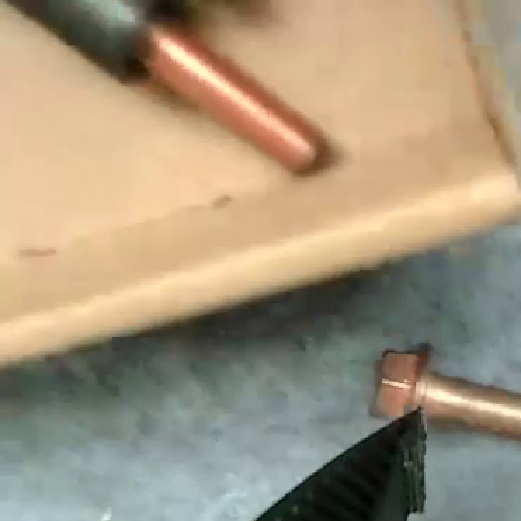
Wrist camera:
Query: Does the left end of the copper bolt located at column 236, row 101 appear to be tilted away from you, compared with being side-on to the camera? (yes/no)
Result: Yes.
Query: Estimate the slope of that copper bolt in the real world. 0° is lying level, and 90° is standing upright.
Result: 2 deg.
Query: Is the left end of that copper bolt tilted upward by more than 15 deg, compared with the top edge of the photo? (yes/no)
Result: Yes.
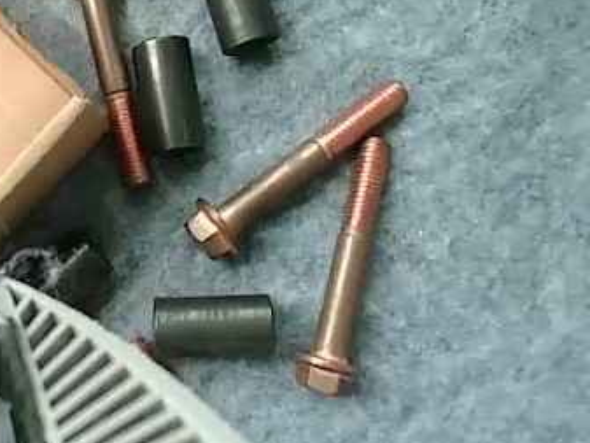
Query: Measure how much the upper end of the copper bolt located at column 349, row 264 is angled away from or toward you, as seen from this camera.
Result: Away by 6 deg.
